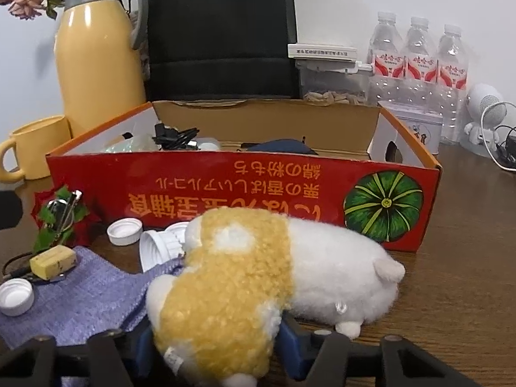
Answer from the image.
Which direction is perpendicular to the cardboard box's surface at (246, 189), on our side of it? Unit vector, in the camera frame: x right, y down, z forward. x=-0.17, y=0.47, z=-0.87
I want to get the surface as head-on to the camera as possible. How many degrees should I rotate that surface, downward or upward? turn it up by 28°
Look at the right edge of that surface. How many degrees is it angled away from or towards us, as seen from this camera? towards by 13°
